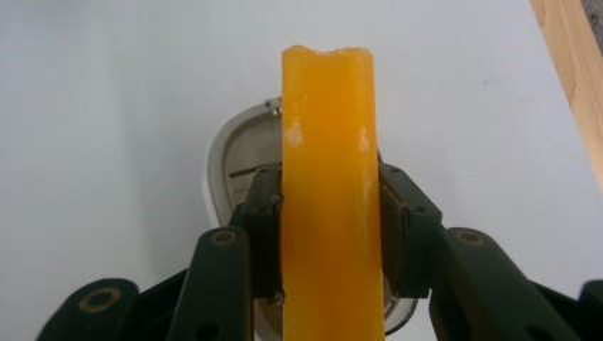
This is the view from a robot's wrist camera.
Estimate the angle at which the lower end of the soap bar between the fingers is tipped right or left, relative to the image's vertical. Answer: right by 4 deg
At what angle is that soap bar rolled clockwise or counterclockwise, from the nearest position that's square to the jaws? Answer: counterclockwise by 4 deg
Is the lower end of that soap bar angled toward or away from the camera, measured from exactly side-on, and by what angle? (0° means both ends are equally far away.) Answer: toward by 4 deg
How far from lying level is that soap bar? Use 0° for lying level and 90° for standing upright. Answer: 2 deg
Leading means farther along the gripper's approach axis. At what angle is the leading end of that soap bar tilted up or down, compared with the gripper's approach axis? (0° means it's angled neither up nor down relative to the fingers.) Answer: up by 66 deg
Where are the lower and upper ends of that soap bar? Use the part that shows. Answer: [339, 340] and [320, 44]
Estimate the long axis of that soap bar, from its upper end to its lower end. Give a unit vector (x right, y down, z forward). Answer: (0.05, 0.99, -0.12)
